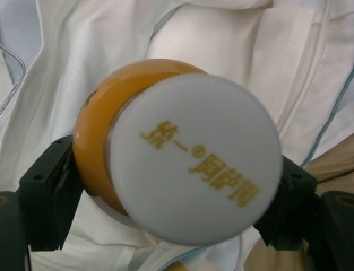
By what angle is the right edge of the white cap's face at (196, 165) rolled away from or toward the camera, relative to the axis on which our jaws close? 4° away.
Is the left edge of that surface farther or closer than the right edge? Closer.
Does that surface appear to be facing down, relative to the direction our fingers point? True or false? False.
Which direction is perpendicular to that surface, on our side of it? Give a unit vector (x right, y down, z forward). (0.24, 0.01, -0.97)
